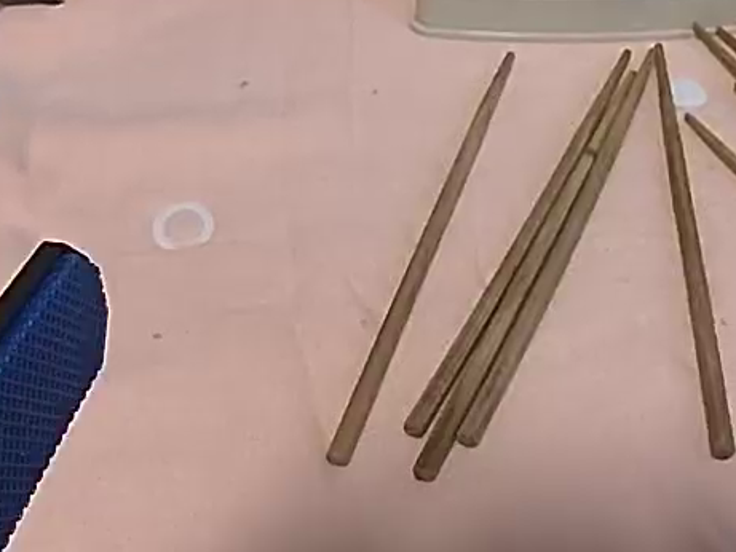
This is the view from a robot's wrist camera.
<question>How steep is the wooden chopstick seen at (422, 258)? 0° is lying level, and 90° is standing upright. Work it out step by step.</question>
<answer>Ends: lower (332, 464); upper (510, 49)
Axis, upper to lower (right, down, forward): (-0.33, 0.70, -0.63)
Up: (-0.06, -0.68, -0.73)
Result: 0 degrees.</answer>
